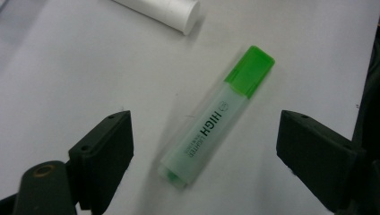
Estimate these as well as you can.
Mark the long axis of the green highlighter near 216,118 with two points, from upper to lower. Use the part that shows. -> 264,52 and 169,182
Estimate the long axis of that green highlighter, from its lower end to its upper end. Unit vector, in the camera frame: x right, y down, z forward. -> (0.60, -0.78, 0.19)
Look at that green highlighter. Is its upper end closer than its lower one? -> No.
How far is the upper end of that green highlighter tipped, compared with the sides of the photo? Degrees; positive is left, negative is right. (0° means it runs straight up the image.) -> -36
